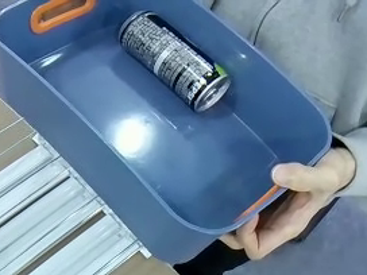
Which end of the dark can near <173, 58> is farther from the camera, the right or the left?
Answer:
Left
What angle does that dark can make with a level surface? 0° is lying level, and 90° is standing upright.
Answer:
0°
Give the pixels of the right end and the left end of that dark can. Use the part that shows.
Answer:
<218, 100> and <126, 19>
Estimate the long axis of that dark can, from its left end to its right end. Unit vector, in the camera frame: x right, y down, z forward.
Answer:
x=0.67, y=0.69, z=-0.27
